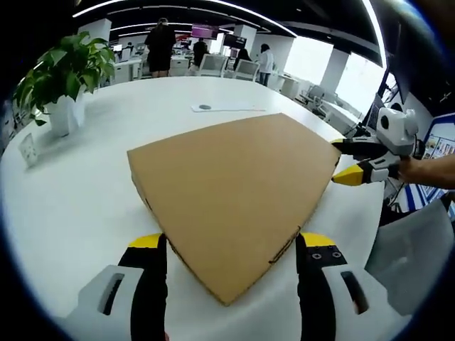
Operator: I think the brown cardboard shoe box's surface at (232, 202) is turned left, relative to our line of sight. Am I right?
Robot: no
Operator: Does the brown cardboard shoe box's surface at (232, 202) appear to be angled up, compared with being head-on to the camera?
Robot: yes
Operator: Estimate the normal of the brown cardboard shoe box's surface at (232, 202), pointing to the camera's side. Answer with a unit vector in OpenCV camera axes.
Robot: [0.17, -0.69, -0.70]
